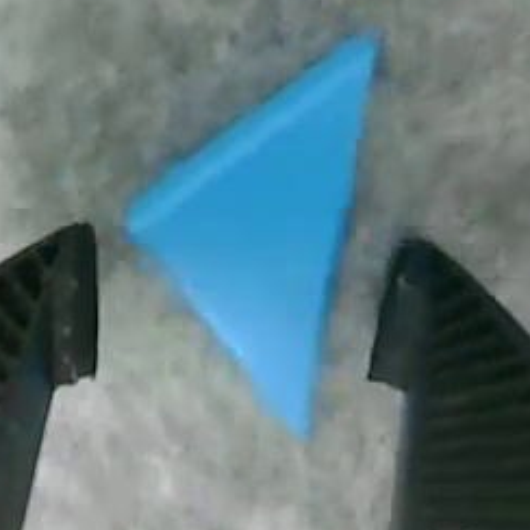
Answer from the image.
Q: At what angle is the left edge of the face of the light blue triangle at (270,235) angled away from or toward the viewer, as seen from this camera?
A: 2 deg toward
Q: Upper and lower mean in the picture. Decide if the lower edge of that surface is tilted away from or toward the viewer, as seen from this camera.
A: away
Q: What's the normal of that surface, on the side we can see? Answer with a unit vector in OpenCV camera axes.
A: (0.03, 0.44, -0.90)
